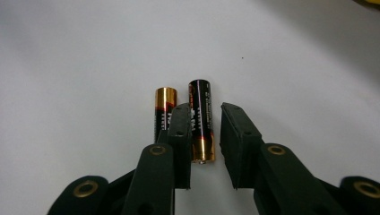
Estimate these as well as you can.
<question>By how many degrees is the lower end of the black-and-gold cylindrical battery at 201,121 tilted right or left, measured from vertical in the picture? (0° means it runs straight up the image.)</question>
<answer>5° right.</answer>
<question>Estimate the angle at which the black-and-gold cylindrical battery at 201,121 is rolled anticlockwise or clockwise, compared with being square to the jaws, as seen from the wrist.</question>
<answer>4° anticlockwise.</answer>
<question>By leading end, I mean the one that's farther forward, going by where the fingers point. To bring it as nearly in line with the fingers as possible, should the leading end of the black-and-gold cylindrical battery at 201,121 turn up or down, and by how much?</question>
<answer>Turn it 52° down.</answer>
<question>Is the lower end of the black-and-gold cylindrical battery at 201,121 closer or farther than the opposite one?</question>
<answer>Closer.</answer>
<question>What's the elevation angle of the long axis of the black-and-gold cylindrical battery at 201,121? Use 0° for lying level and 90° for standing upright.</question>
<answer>1°.</answer>
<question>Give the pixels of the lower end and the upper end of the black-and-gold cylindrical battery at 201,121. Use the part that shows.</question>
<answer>205,163 and 198,79</answer>
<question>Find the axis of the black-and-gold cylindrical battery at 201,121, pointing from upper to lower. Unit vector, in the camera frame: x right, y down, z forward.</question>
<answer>[0.06, 0.94, -0.34]</answer>
